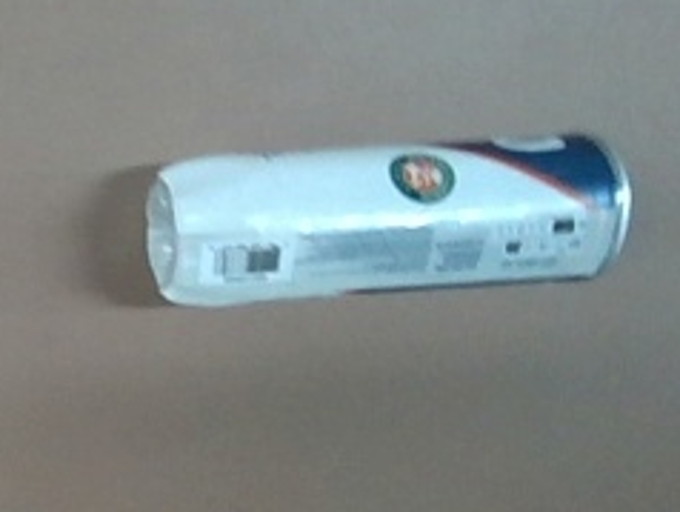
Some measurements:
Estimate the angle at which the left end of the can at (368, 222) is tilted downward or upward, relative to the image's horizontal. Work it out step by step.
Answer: Ends: left (146, 237); right (630, 205)
Result: Down by 4 deg
